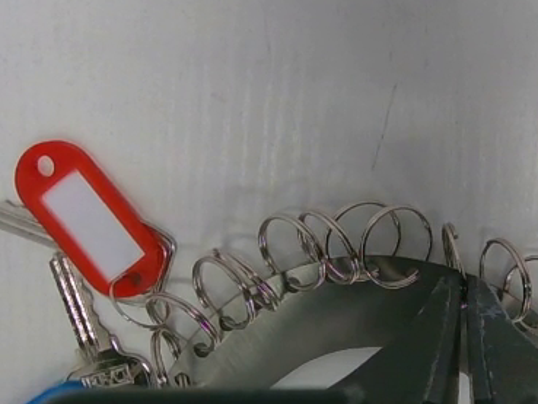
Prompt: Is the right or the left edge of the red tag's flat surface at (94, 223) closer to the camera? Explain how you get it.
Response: Normal (right, down, forward): (-0.33, 0.14, -0.93)
Result: Right

